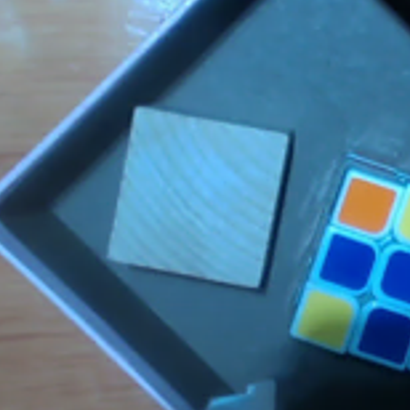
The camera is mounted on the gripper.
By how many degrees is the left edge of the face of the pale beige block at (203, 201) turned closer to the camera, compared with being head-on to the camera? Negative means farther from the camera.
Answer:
-4
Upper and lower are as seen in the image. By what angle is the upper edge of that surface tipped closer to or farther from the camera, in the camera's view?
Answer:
closer to the camera by 5°
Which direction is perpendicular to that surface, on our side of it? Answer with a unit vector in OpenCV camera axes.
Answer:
(-0.07, 0.09, -0.99)
